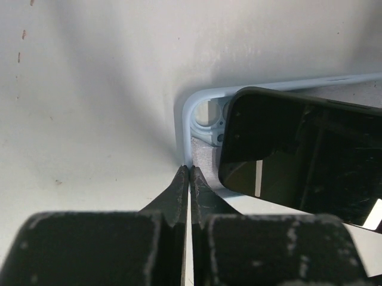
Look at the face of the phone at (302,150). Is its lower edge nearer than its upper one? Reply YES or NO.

NO

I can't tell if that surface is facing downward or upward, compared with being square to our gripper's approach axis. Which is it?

Up

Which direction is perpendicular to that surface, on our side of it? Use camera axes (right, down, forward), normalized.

x=-0.30, y=0.41, z=-0.86

